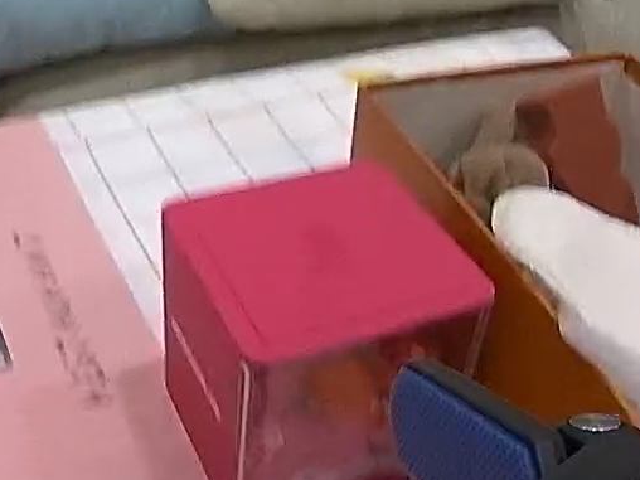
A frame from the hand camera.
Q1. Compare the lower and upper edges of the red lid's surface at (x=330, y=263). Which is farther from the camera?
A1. Upper

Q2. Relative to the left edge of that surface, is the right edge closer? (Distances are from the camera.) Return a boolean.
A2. False

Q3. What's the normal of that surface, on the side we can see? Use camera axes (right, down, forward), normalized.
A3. (0.09, -0.79, -0.61)

